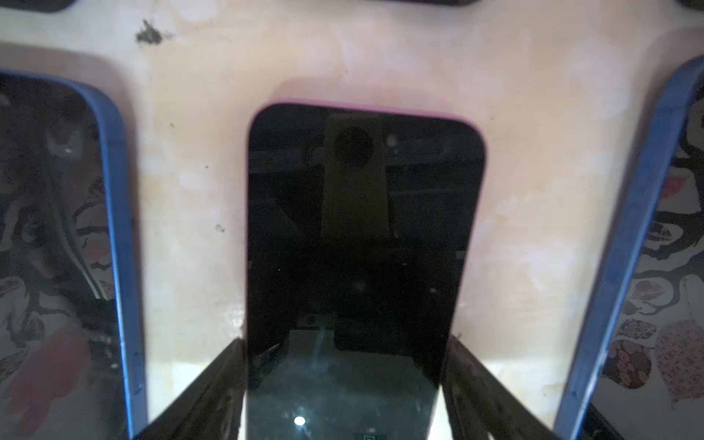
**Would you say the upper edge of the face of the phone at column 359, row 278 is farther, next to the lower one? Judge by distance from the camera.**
Nope

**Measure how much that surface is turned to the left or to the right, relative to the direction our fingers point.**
2 degrees left

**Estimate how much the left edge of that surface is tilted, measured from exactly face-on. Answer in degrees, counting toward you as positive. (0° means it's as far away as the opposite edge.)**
3

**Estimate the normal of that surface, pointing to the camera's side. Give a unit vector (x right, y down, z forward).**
[0.02, 0.28, -0.96]

